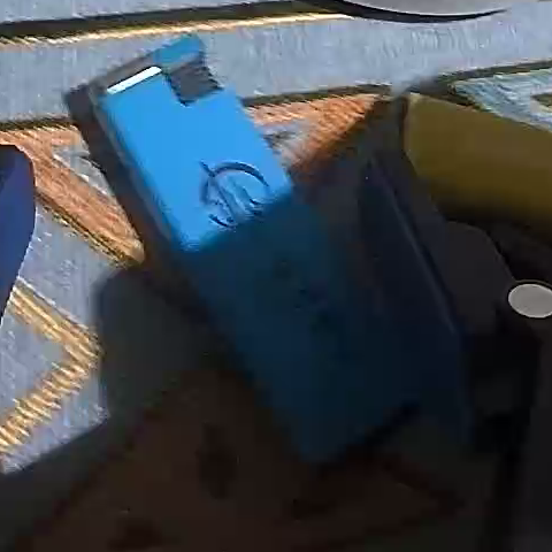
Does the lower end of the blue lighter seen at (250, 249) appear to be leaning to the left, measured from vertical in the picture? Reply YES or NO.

NO

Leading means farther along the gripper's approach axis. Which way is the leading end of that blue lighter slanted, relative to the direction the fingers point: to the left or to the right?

Left

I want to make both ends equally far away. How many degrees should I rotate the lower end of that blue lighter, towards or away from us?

Turn it 5° away from us

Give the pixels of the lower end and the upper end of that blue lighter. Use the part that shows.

(373, 432) and (131, 60)

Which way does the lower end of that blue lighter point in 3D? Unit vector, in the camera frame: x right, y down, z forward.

[0.54, 0.84, -0.03]

